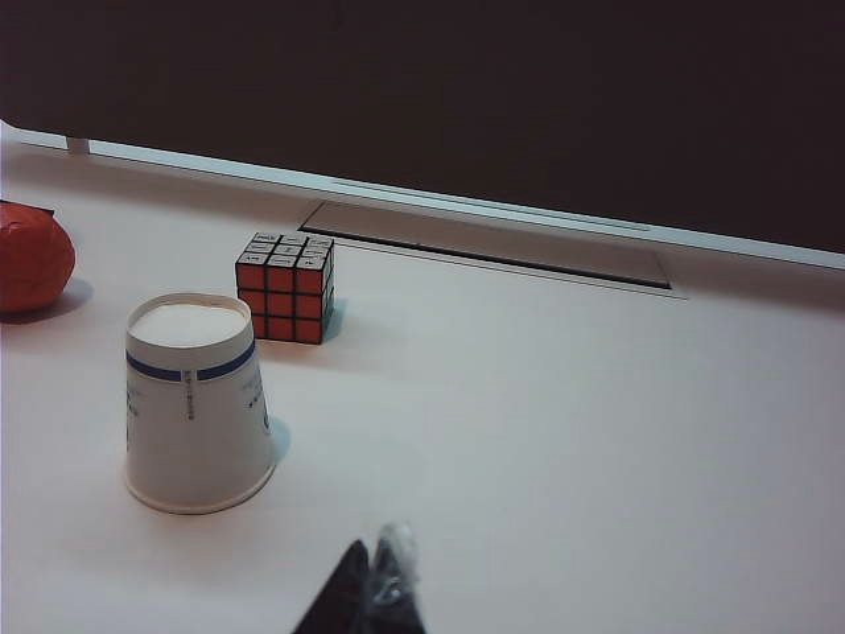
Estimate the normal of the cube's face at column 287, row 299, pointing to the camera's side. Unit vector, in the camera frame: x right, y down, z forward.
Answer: (0.00, 0.47, -0.88)
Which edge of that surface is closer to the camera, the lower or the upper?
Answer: The upper edge.
